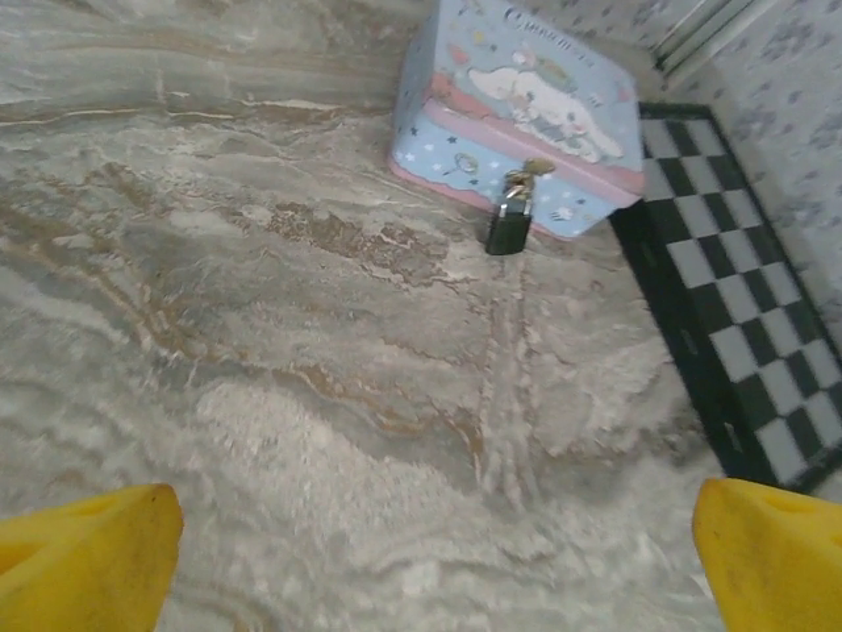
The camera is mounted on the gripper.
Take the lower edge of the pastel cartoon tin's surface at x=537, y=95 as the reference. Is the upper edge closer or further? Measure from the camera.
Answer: Further.
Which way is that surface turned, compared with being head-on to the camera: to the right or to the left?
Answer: Right.
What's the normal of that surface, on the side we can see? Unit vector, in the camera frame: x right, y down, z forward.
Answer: x=0.44, y=-0.33, z=-0.84
